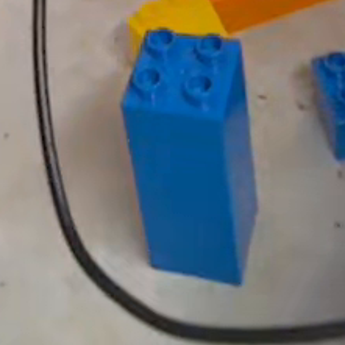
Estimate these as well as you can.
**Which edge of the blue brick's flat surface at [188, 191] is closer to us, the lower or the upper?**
upper

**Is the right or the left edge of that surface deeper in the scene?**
left

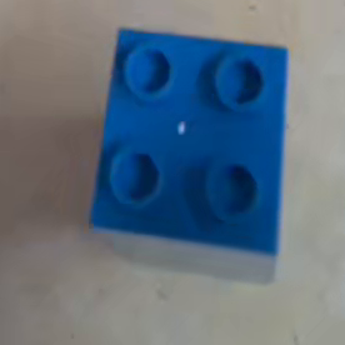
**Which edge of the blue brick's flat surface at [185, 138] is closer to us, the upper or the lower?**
lower

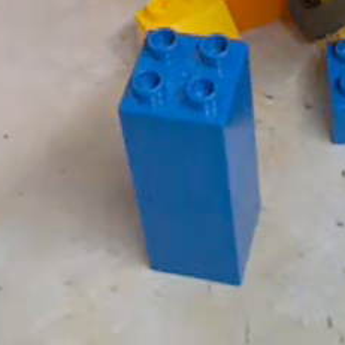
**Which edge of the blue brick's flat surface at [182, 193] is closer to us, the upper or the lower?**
upper

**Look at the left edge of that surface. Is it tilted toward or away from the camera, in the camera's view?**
away

